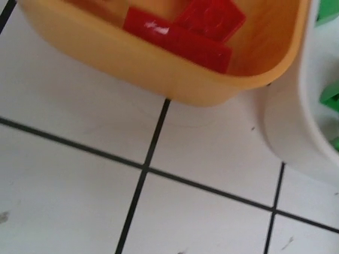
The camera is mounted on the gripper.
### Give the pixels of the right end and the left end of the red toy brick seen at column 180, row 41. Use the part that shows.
column 228, row 64 and column 126, row 16

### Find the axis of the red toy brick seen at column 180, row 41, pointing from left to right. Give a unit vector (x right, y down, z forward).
(0.94, 0.31, 0.17)

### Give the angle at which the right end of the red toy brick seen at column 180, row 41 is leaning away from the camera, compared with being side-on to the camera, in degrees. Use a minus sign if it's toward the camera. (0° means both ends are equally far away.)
7

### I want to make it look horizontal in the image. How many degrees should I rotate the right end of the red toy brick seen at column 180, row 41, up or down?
turn it up by 25°

